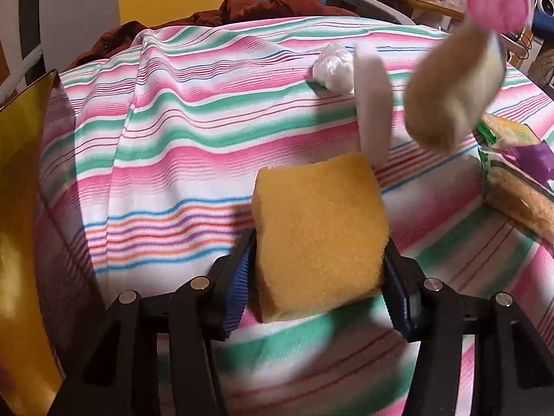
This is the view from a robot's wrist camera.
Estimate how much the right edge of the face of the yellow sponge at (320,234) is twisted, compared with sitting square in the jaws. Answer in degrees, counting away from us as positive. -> 6
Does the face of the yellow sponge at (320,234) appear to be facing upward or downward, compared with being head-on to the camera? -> up
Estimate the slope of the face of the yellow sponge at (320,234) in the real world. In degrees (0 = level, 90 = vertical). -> 8 deg
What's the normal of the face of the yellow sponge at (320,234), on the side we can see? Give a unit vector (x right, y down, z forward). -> x=-0.01, y=-0.42, z=-0.91
